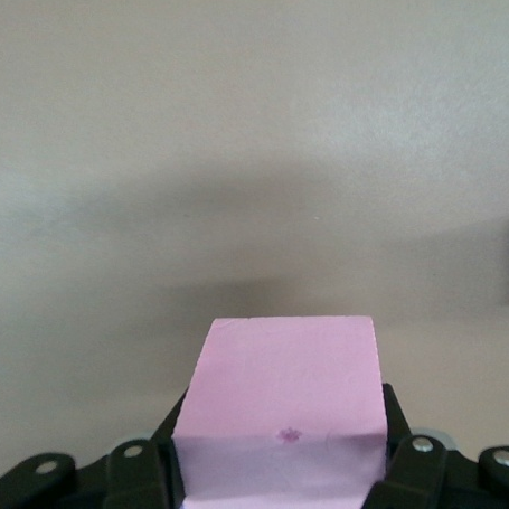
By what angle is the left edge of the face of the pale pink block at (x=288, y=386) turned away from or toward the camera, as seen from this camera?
4° away
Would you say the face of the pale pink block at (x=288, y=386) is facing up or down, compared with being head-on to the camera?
up
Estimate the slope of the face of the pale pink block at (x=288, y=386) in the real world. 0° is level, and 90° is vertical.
79°
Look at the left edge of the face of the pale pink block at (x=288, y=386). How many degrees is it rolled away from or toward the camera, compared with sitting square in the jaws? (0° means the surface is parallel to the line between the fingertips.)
0°
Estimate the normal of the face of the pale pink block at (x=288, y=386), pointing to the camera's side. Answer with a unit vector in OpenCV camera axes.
(-0.07, -0.92, -0.39)
